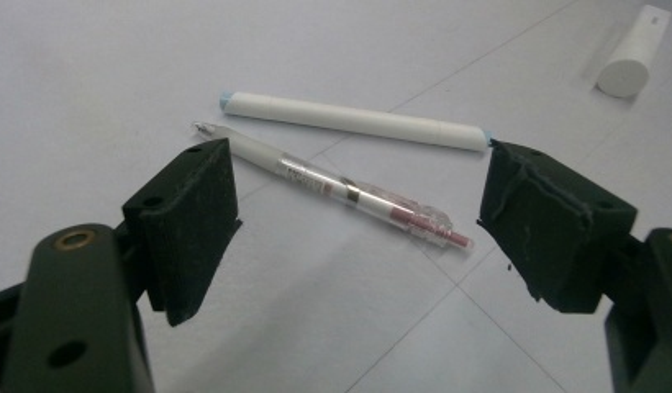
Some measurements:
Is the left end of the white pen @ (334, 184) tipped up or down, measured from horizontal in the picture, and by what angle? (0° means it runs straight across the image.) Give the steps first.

Ends: left (193, 125); right (472, 242)
Result: Up by 23 degrees.

